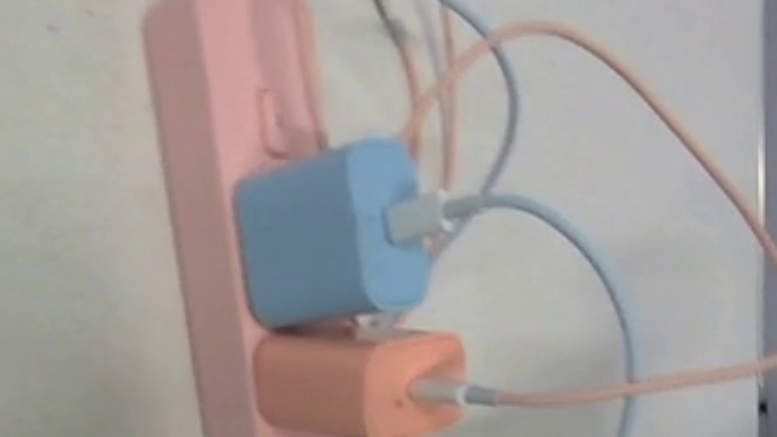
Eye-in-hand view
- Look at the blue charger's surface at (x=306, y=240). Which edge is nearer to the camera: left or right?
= the right edge
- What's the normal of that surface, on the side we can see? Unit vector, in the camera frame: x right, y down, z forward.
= x=-0.63, y=0.02, z=-0.78
